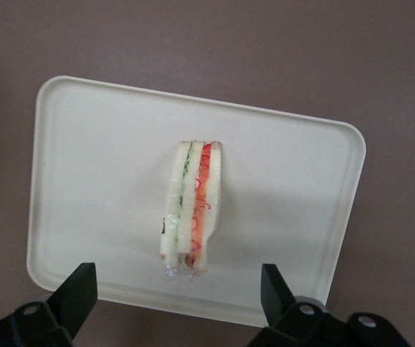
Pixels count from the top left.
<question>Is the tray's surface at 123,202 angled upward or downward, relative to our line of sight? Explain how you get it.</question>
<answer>Normal (right, down, forward): [-0.02, 0.15, -0.99]
Result: down</answer>
